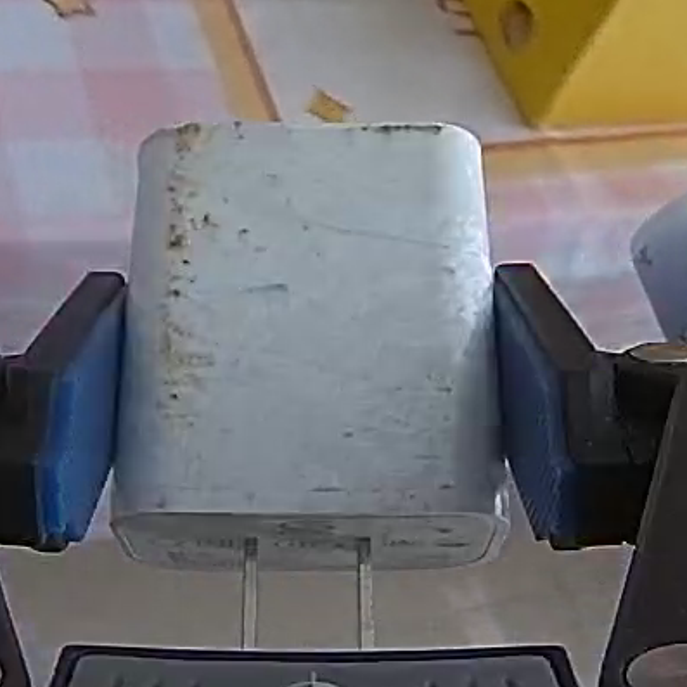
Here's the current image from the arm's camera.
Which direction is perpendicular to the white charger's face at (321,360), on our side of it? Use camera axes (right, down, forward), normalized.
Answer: x=0.00, y=-0.36, z=-0.93
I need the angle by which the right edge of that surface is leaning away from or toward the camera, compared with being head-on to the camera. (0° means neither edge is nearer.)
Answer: 1 deg toward the camera
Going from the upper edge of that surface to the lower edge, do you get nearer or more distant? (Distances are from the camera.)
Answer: nearer
